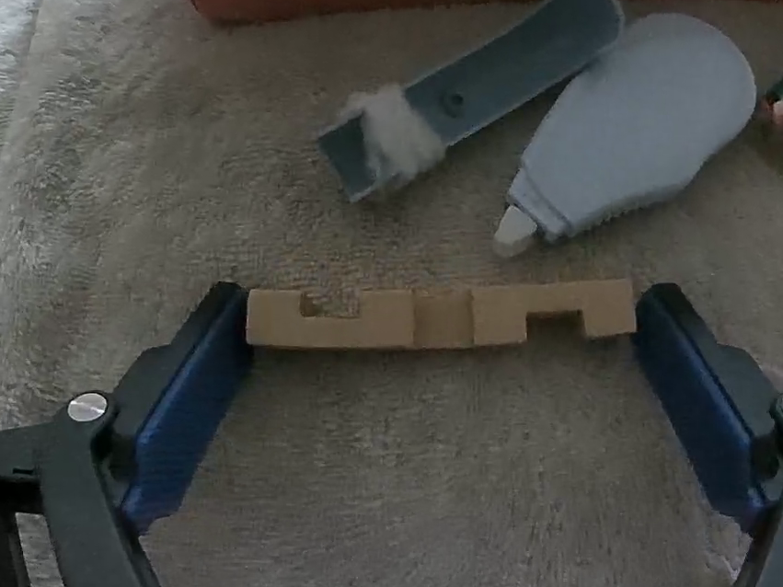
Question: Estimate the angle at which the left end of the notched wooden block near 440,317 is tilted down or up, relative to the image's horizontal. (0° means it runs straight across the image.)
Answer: 5° down

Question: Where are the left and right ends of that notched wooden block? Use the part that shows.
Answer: 246,328 and 634,293

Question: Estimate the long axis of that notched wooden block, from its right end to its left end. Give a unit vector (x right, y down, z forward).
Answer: (-0.99, 0.08, 0.07)

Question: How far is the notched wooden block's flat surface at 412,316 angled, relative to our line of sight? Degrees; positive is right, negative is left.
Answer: -2

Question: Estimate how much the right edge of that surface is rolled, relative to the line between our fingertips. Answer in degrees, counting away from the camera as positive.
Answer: 1

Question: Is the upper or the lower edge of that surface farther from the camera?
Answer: upper

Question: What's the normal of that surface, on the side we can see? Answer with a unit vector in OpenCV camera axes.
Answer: (-0.07, -0.26, -0.96)

